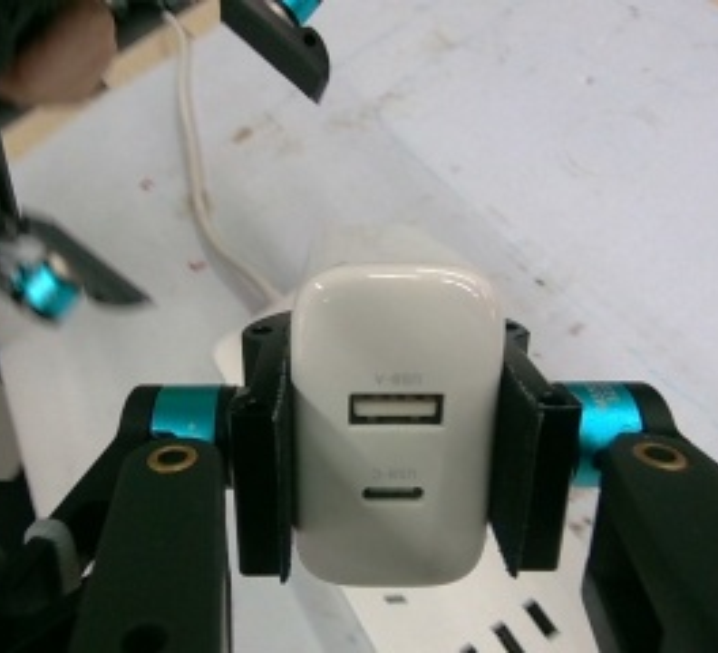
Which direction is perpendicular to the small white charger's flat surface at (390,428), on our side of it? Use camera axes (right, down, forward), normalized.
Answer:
x=0.05, y=0.25, z=-0.97
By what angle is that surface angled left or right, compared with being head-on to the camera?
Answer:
6 degrees right
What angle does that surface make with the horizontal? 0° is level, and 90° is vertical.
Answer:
46 degrees
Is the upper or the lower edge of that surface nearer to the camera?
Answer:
The upper edge
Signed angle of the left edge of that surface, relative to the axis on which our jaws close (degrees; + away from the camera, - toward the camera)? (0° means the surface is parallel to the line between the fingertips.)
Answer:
1
